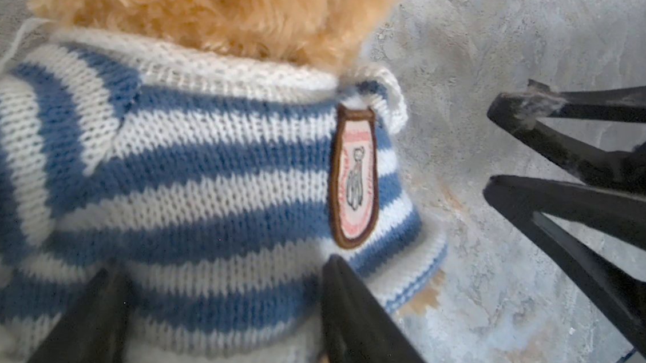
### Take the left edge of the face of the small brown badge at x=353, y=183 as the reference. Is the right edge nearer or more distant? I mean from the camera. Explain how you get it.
Normal (right, down, forward): [0.86, 0.10, -0.51]
Result: more distant

